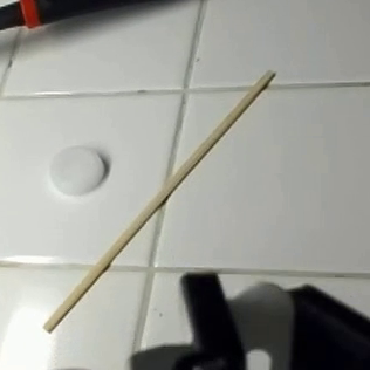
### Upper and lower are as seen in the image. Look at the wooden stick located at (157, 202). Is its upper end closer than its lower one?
no

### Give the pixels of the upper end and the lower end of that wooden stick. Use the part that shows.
(272, 70) and (45, 330)

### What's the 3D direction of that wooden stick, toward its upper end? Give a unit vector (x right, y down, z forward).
x=0.61, y=-0.70, z=0.37

